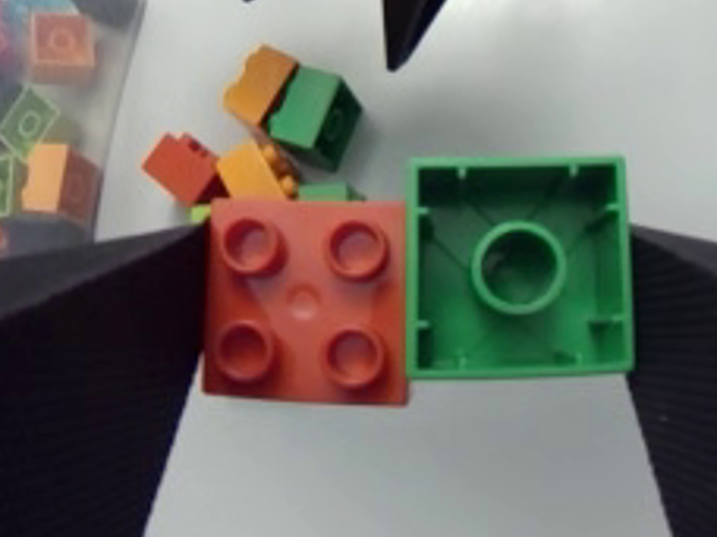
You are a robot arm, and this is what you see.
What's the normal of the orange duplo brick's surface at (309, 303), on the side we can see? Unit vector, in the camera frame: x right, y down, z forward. (-0.20, 0.07, -0.98)
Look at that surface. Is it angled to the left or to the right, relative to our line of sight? left
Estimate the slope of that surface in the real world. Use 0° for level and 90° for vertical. 14°
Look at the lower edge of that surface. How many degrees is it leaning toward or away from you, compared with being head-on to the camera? away by 7°
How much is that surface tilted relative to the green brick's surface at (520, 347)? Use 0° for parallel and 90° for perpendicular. 7°
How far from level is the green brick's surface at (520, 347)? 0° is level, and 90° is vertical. 12°
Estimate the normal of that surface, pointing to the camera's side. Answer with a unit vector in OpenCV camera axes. (-0.12, -0.04, -0.99)
